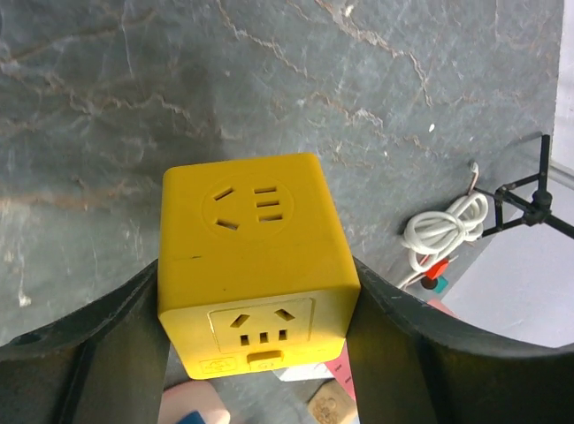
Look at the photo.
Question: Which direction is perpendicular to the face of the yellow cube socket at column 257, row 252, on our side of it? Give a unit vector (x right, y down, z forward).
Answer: [0.04, -0.60, -0.80]

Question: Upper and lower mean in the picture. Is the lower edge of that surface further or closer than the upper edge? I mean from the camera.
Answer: Closer

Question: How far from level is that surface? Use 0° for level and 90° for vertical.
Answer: 83°

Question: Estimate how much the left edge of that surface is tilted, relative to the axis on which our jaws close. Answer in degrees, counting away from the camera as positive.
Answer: 0

